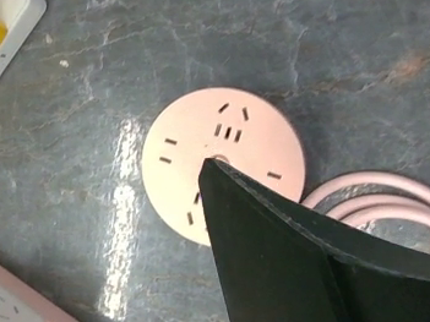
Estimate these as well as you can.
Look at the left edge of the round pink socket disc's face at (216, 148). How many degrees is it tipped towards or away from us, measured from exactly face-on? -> 10 degrees away from us
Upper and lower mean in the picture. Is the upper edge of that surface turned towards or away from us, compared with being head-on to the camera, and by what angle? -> 3 degrees towards us
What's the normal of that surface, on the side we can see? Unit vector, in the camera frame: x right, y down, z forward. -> [-0.18, 0.07, -0.98]
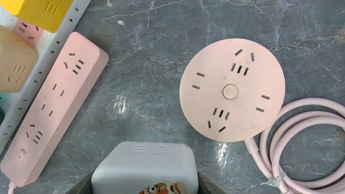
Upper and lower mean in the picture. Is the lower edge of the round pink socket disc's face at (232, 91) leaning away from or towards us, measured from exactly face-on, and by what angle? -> 2 degrees towards us
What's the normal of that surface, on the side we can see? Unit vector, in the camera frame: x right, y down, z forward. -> [-0.11, -0.02, -0.99]
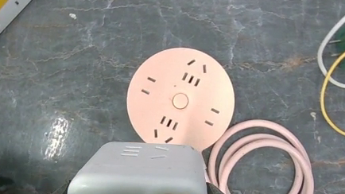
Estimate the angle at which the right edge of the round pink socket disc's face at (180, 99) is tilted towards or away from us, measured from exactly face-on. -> 3 degrees away from us
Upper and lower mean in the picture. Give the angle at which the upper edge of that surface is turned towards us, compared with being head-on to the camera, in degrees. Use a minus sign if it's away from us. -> -8
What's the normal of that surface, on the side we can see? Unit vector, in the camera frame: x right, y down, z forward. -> [0.03, -0.15, -0.99]
